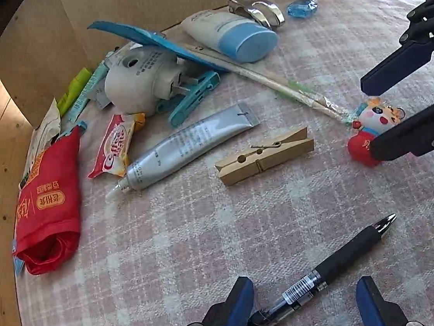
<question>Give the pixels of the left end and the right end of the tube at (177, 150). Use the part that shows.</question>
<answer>(107, 200) and (254, 110)</answer>
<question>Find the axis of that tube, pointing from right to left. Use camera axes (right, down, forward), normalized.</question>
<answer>[-0.88, 0.47, 0.00]</answer>
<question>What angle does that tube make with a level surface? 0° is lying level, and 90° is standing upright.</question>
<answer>4°</answer>
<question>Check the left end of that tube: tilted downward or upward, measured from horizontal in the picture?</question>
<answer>down</answer>
